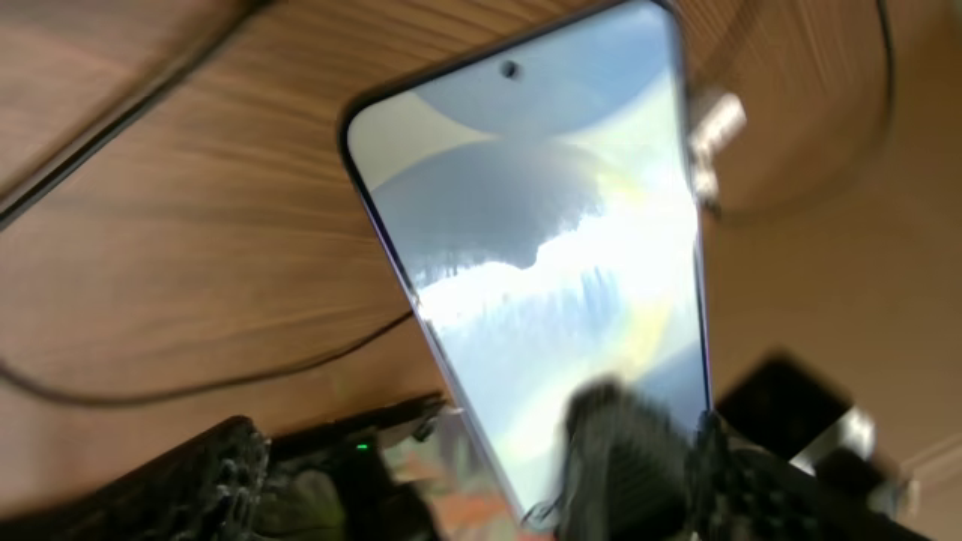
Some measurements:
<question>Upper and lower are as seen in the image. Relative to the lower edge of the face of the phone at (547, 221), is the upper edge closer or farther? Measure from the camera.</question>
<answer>closer</answer>
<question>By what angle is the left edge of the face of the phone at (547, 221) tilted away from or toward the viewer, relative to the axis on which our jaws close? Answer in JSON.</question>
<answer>{"direction": "toward", "degrees": 14}</answer>
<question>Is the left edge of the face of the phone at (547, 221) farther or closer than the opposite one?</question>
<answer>closer</answer>
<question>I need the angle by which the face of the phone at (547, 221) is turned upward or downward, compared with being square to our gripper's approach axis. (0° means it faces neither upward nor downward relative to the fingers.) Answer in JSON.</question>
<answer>{"direction": "down", "degrees": 1}</answer>
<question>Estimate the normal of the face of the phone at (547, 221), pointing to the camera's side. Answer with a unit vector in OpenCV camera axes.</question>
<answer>x=0.24, y=0.45, z=-0.86</answer>
